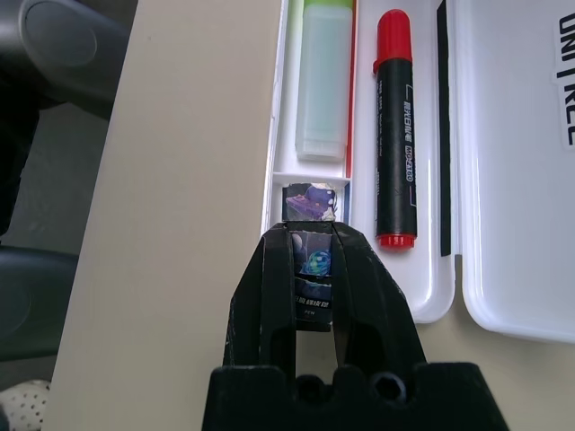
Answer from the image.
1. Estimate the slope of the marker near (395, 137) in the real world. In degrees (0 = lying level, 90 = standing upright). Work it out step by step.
Ends: upper (393, 9); lower (397, 250)
Axis, lower to upper (right, down, forward): [0.05, -0.98, 0.21]
Up: [0.02, -0.21, -0.98]
Result: 0 degrees
